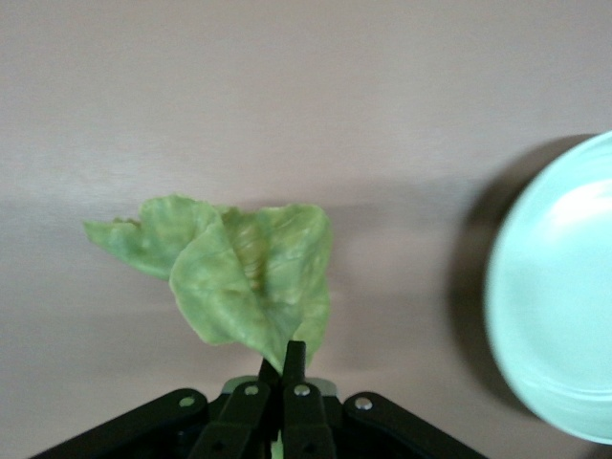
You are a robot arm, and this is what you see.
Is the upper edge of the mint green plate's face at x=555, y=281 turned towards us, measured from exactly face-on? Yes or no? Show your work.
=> Normal (right, down, forward): (0.12, 0.10, -0.99)
Result: Yes.
